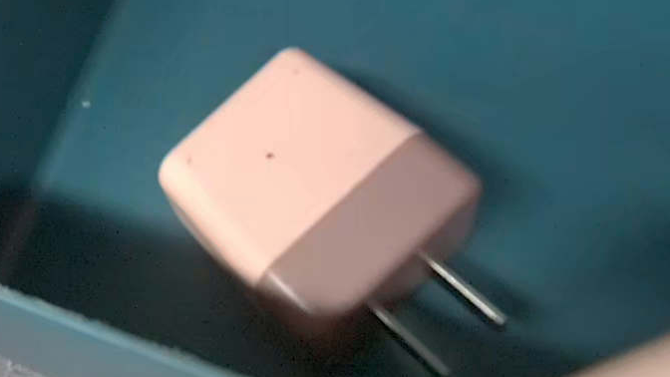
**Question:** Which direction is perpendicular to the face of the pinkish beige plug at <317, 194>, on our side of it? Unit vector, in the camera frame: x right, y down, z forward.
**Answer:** [0.02, -0.40, -0.92]

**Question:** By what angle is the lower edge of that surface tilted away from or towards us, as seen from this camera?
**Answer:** 23 degrees towards

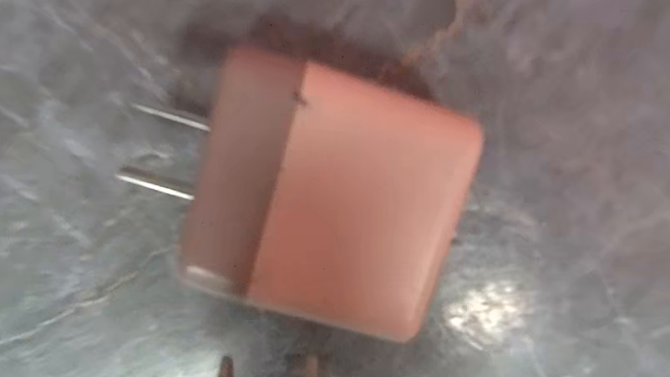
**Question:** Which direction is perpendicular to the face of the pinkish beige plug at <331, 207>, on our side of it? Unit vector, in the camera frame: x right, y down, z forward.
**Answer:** [0.09, 0.16, -0.98]

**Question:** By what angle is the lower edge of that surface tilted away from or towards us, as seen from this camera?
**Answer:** 11 degrees away

